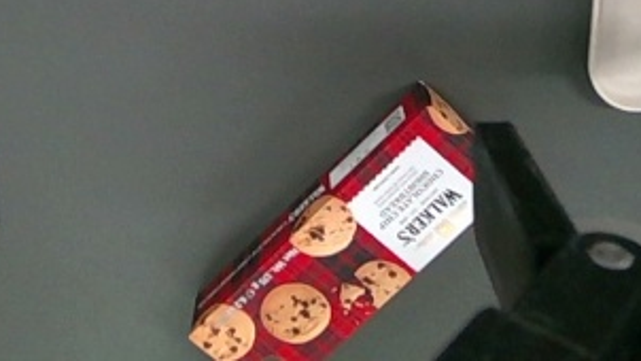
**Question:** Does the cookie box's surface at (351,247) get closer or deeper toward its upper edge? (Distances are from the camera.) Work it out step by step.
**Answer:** Normal (right, down, forward): [-0.01, 0.50, -0.86]
Result: Closer.

